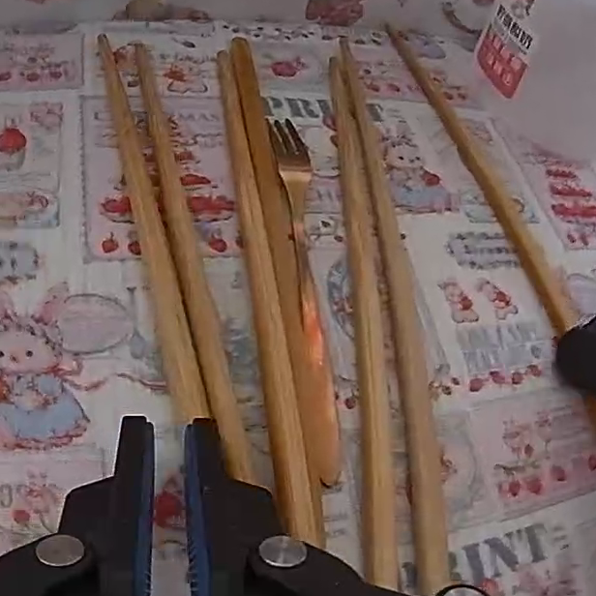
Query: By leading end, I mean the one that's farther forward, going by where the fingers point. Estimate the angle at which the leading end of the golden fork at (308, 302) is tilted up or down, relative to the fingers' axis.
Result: 44 deg up
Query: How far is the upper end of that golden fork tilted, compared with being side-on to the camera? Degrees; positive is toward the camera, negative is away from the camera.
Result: -31
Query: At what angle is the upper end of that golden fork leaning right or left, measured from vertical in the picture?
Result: 6 deg left
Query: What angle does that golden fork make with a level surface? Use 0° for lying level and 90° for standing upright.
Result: 3 deg
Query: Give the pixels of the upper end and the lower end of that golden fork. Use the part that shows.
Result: (285, 118) and (322, 486)
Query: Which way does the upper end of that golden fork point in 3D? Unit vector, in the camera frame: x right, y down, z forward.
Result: x=-0.08, y=-0.88, z=0.47
